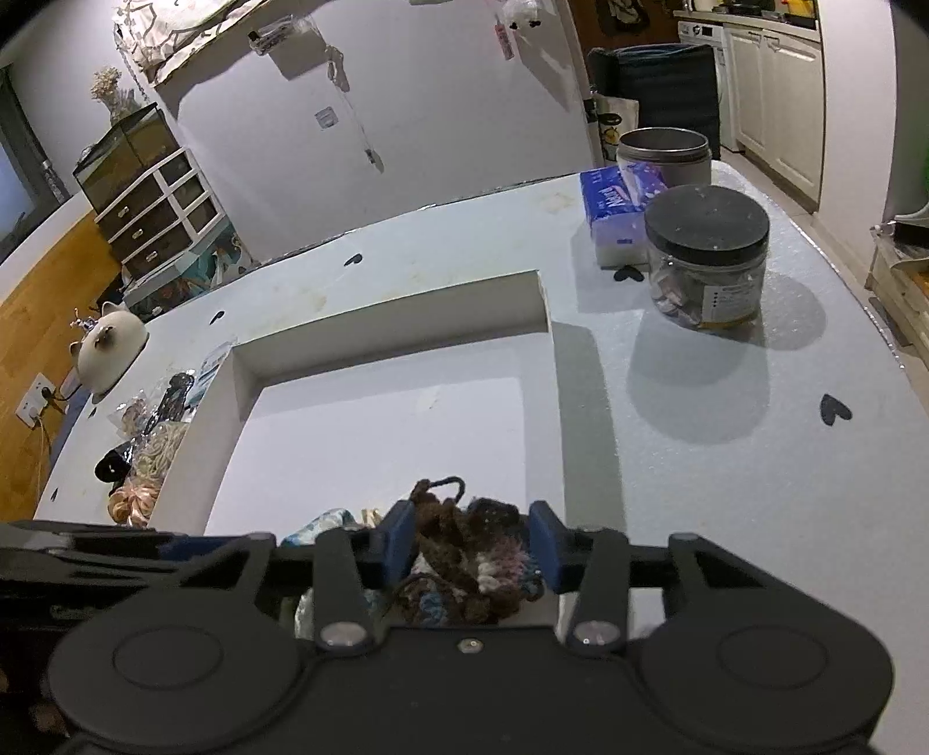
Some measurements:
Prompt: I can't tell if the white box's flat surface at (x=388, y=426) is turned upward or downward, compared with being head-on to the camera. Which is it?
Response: up

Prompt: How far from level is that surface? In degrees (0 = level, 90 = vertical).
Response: 0 degrees

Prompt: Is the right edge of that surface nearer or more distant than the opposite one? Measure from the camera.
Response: nearer

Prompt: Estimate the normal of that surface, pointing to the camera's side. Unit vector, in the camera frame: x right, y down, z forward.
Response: (-0.31, -0.65, -0.70)

